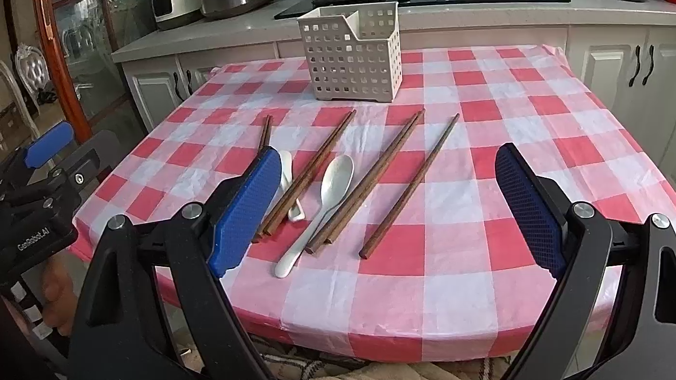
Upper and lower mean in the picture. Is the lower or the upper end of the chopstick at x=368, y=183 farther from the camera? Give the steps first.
Ends: upper x=422, y=108; lower x=311, y=254
Axis, lower to upper (right, down, forward): x=0.54, y=-0.65, z=0.53
Result: upper
